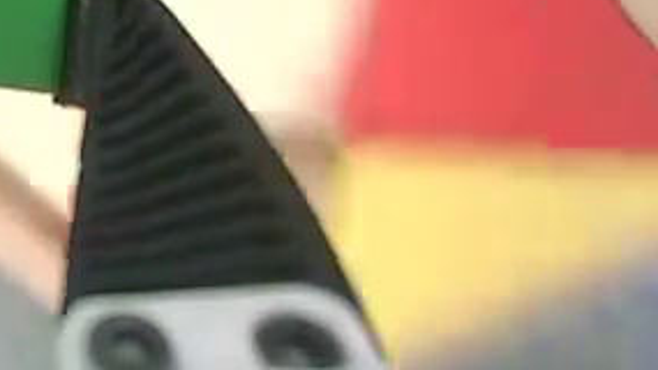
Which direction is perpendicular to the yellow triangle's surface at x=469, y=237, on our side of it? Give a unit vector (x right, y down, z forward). (0.17, 0.65, -0.74)
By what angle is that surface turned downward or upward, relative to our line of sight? Downward by 44°.
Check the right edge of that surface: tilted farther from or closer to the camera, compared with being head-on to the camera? Farther from the camera.
